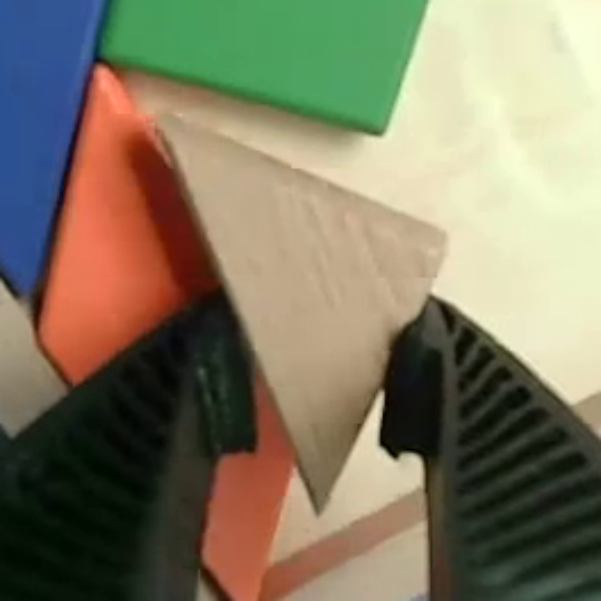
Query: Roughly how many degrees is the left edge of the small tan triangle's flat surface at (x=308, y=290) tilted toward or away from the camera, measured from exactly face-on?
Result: 8° toward the camera
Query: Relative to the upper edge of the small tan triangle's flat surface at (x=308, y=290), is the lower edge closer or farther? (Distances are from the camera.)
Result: farther
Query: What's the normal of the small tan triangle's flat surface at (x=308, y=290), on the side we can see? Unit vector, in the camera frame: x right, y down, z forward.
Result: [0.13, 0.25, -0.96]
